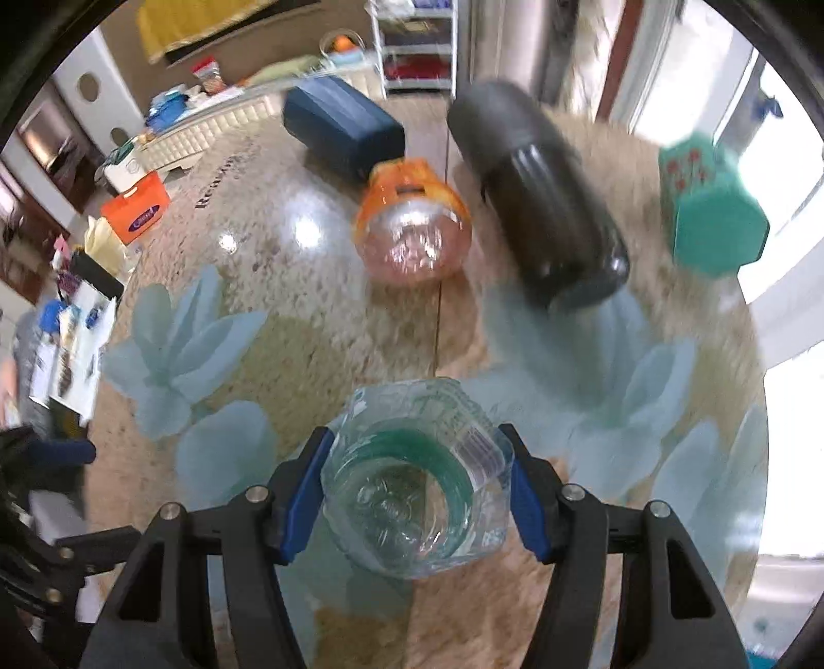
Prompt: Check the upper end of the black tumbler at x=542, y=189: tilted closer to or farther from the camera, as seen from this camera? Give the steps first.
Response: Ends: upper x=475, y=83; lower x=592, y=304
Axis, lower to upper (right, down, forward): [-0.22, -0.95, 0.24]
Result: farther

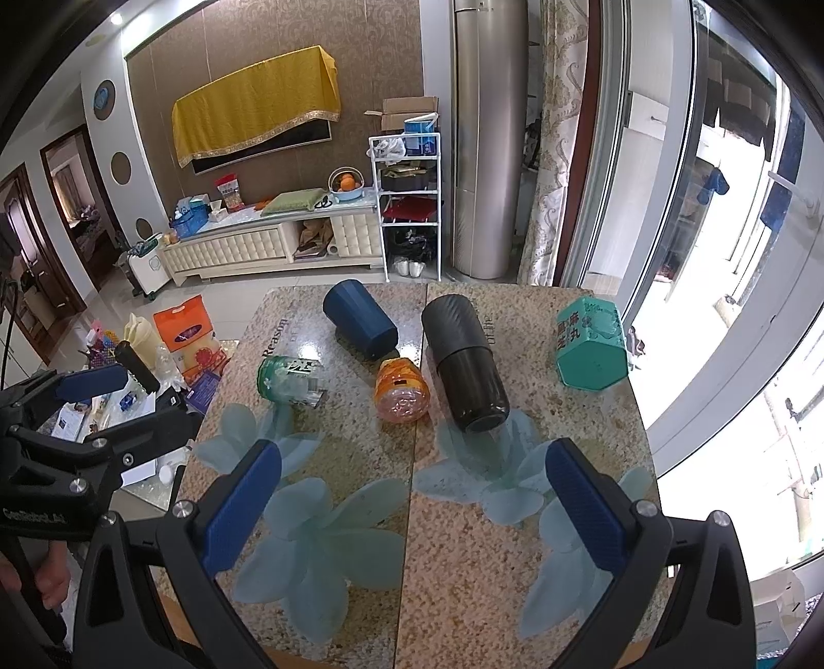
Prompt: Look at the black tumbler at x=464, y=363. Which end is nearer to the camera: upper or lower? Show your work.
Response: Ends: lower x=486, y=431; upper x=442, y=296
Axis, upper to lower (right, down, forward): [0.19, 0.80, -0.57]
Result: lower

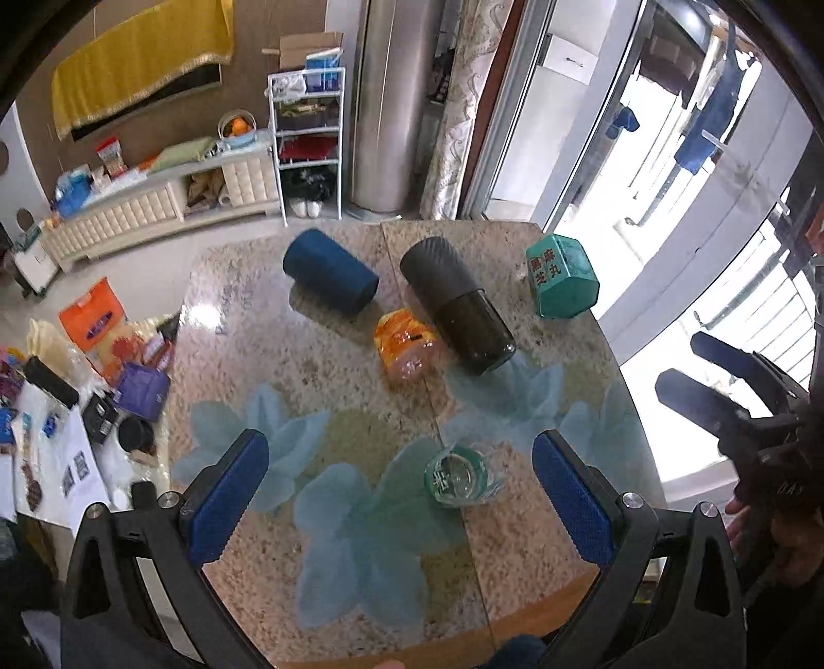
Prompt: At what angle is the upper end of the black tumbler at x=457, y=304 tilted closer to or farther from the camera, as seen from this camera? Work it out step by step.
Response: Ends: upper x=418, y=242; lower x=494, y=369
Axis, lower to upper (right, down, forward): [-0.45, -0.85, 0.29]
Result: farther by 18°

